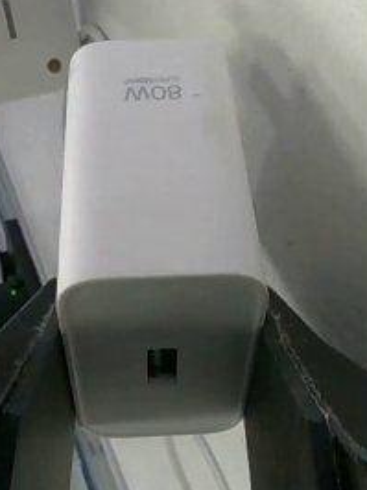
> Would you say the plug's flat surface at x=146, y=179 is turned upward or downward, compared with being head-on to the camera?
upward
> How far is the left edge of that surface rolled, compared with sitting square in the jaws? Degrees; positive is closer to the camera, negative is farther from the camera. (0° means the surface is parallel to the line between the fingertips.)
2
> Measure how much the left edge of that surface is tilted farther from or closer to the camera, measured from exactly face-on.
0 degrees
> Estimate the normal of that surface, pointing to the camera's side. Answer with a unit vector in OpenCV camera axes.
x=0.04, y=-0.57, z=-0.82
